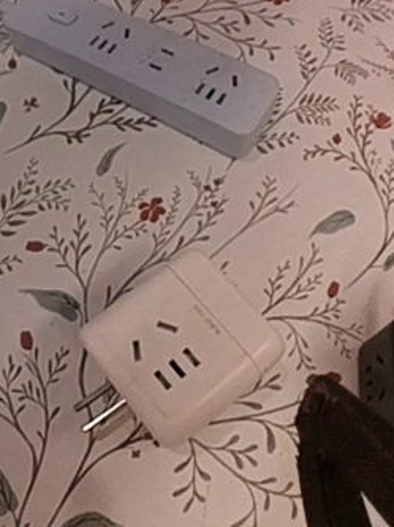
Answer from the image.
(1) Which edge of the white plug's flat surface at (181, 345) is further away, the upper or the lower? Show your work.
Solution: Normal (right, down, forward): (0.02, -0.34, -0.94)
Result: Upper.
